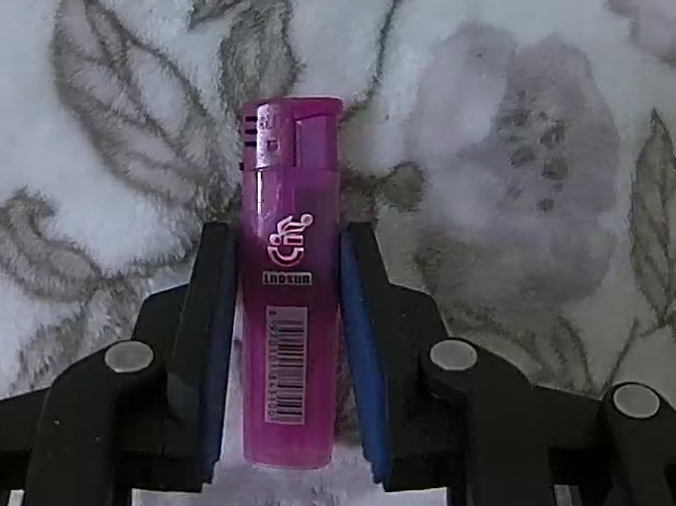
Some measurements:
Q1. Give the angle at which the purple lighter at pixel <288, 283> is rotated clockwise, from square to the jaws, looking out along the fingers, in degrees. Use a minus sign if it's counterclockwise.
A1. 1

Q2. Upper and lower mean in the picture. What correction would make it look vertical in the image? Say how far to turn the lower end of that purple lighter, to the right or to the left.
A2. Turn it to the right by 1°

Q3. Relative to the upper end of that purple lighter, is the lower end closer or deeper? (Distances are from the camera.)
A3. Deeper

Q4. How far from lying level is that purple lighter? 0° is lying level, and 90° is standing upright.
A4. 2°

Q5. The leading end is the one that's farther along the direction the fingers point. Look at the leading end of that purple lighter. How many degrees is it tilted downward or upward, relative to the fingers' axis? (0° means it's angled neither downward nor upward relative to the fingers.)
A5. Upward by 69°

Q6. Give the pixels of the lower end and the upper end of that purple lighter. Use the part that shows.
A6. <283, 467> and <292, 98>

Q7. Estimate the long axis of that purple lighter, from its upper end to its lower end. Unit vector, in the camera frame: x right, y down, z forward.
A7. x=-0.03, y=0.98, z=0.18

